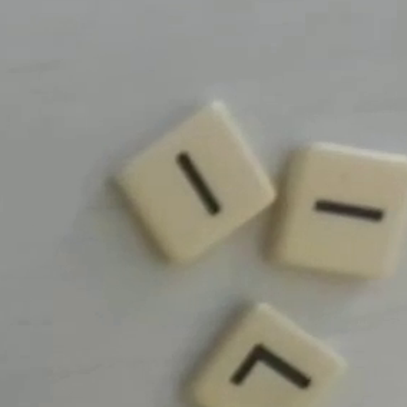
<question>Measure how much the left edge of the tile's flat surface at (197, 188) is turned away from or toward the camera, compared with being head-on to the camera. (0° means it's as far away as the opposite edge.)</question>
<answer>19 degrees toward.</answer>
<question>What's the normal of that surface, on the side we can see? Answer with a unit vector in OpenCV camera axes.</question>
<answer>(0.33, 0.01, -0.94)</answer>
